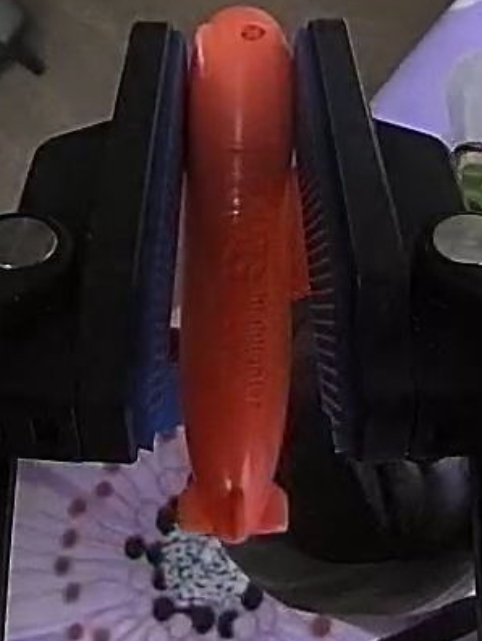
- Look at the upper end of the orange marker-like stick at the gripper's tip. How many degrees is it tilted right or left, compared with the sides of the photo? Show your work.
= Ends: upper (244, 7); lower (236, 541)
Result: right by 1 degree
